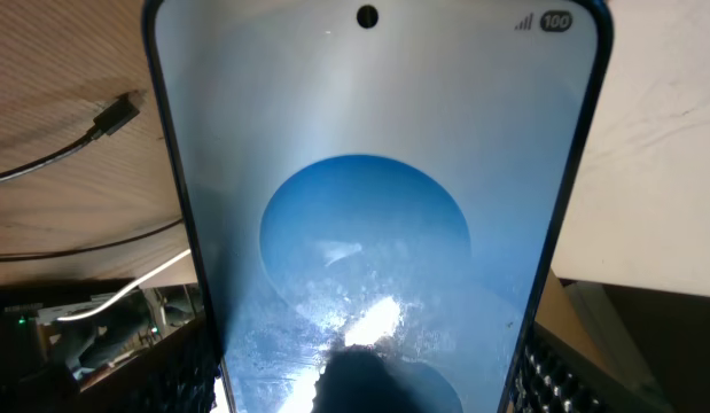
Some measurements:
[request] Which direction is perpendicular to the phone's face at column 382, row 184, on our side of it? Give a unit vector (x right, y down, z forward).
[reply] (-0.10, 0.42, -0.90)
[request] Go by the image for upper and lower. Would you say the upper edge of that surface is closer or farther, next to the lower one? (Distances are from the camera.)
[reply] closer
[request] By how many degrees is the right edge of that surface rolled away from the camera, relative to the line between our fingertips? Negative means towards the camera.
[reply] -4
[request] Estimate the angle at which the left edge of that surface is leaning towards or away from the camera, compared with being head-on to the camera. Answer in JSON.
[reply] {"direction": "away", "degrees": 2}
